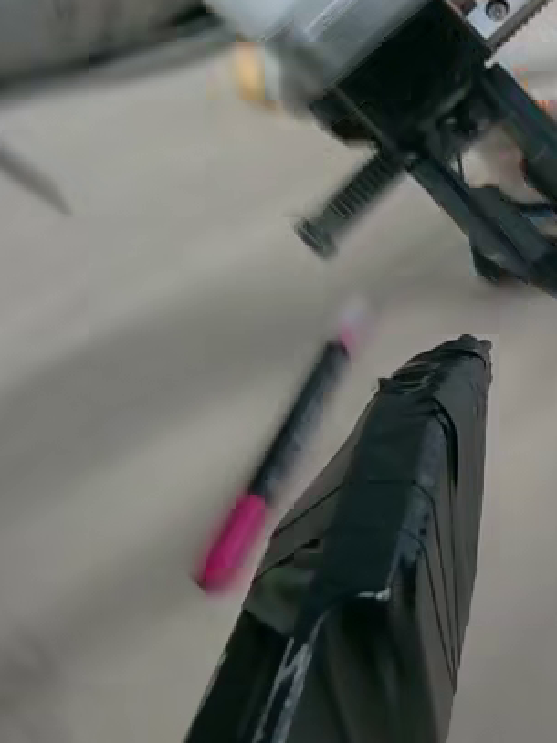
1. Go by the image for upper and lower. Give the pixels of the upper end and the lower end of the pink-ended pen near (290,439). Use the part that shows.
(363,305) and (208,591)
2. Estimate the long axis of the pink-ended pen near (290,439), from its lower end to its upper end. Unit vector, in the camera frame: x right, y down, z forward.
(0.40, -0.70, 0.60)
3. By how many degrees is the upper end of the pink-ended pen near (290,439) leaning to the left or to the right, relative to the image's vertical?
28° right
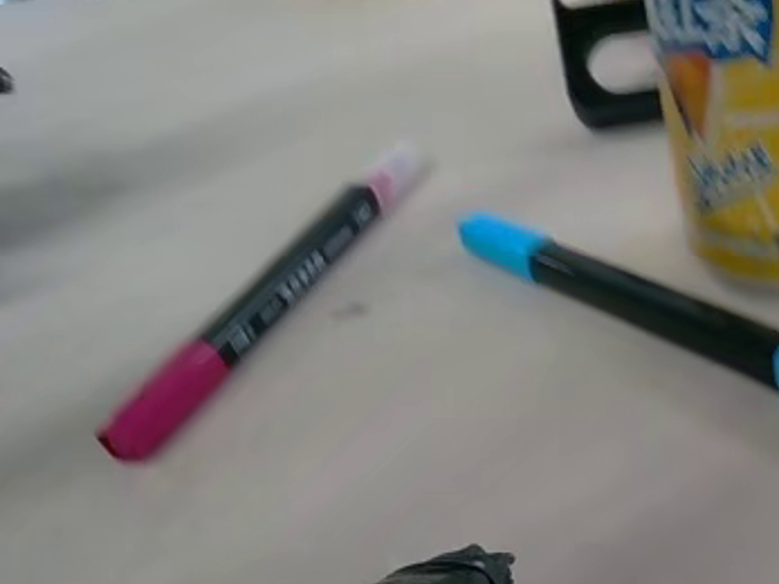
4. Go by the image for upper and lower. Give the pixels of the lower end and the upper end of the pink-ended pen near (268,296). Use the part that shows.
(112,454) and (416,149)
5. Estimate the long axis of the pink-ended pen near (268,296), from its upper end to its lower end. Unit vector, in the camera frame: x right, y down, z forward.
(-0.47, 0.56, -0.68)
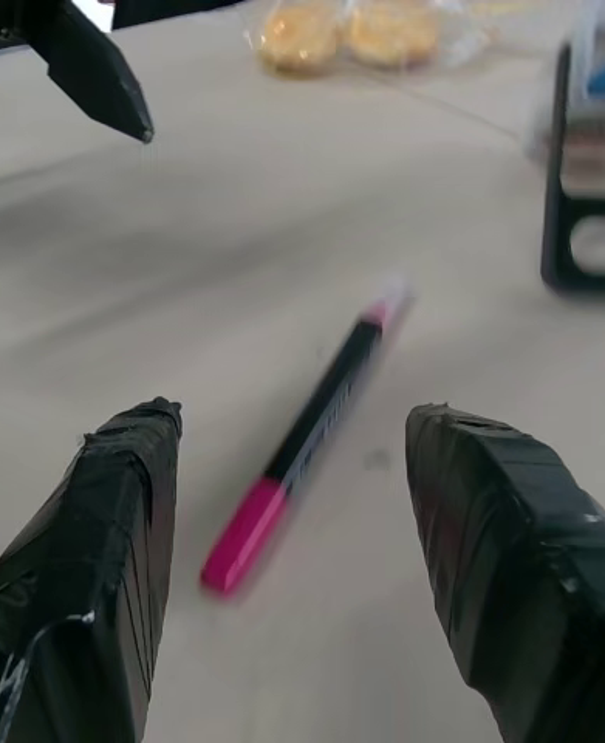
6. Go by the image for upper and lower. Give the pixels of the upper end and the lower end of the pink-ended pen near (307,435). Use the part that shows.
(400,282) and (212,590)
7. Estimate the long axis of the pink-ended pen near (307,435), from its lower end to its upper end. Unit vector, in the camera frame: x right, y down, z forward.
(0.42, -0.63, 0.65)
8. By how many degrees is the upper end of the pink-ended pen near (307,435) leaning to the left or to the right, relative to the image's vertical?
31° right
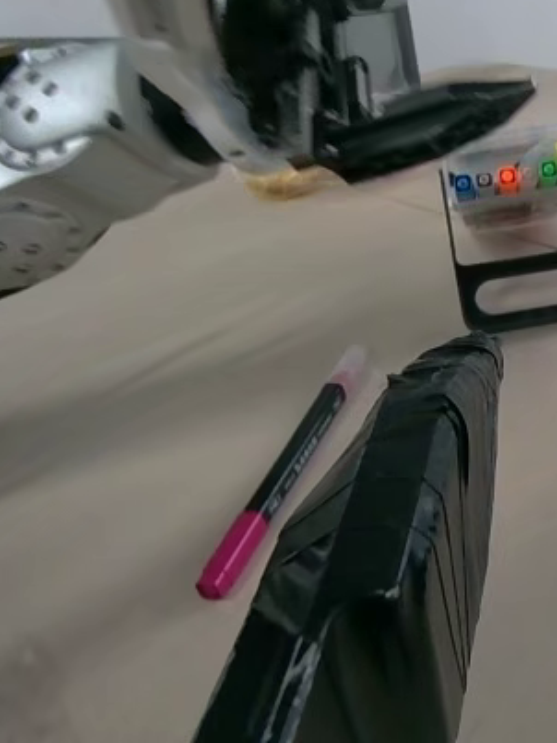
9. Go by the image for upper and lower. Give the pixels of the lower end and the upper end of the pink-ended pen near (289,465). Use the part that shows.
(205,598) and (362,348)
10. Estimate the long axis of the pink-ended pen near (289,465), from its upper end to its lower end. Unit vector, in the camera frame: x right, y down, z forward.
(-0.42, 0.59, -0.69)
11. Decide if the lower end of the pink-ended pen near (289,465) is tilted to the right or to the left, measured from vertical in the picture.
left
